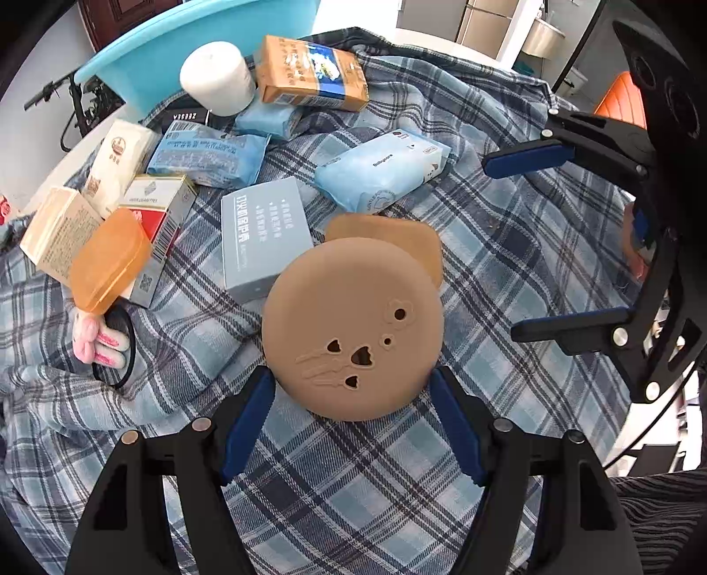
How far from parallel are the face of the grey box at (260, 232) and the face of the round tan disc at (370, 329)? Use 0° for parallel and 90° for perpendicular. 21 deg.
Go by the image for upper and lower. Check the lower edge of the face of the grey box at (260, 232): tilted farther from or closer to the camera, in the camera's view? Closer.
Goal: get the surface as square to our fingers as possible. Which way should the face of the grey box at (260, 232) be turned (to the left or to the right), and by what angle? Turn it 1 deg left.
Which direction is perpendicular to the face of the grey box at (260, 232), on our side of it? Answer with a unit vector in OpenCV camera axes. (0.02, -0.35, -0.94)
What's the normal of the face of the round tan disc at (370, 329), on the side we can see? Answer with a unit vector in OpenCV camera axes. (0.05, 0.00, -1.00)
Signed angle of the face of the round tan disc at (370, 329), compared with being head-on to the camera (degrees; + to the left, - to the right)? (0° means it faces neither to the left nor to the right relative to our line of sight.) -6
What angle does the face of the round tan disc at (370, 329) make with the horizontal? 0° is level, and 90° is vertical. 19 deg.
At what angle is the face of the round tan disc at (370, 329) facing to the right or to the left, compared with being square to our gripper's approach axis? 2 deg right.
